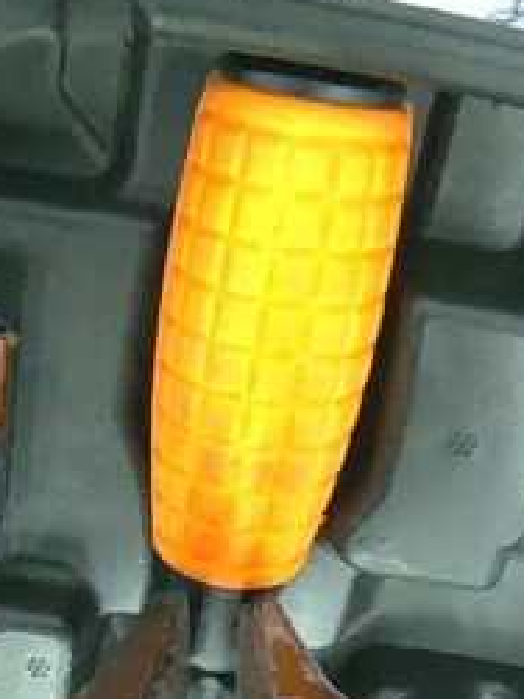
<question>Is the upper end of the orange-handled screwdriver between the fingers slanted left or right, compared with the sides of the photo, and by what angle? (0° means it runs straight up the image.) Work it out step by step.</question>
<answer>Ends: upper (311, 67); lower (219, 587)
Result: Right by 10°.</answer>
